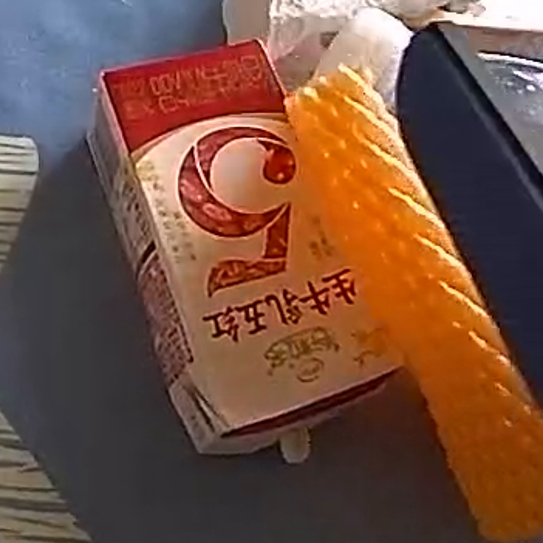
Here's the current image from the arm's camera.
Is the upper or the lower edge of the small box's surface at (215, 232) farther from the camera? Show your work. Normal (right, down, forward): x=0.29, y=-0.35, z=-0.89
Result: The upper edge.
